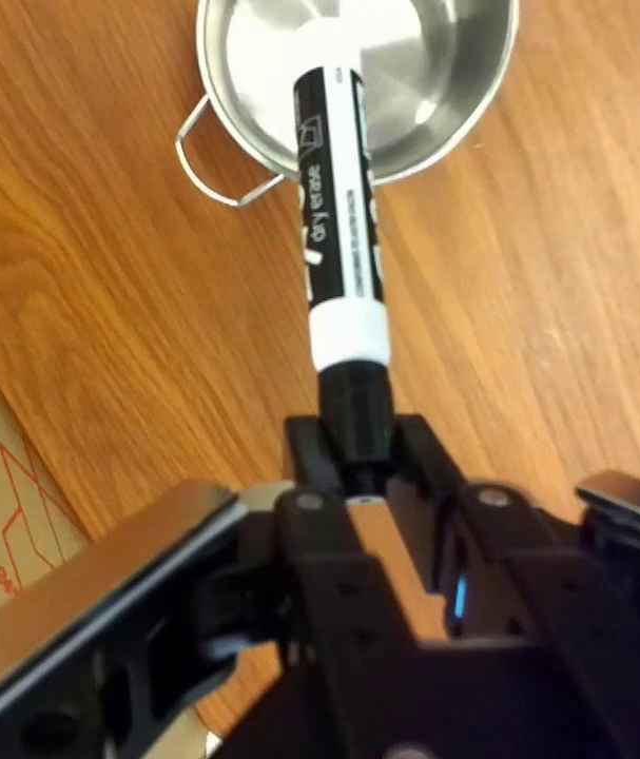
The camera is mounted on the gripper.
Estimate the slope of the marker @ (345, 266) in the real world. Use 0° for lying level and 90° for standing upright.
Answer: 40°
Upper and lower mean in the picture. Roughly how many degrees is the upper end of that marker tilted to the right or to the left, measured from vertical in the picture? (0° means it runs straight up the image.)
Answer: 5° left
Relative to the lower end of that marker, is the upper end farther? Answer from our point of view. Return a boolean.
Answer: True
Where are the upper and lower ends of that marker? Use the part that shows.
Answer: (322, 17) and (367, 494)
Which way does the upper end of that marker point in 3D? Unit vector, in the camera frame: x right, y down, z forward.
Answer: [-0.07, -0.93, 0.35]
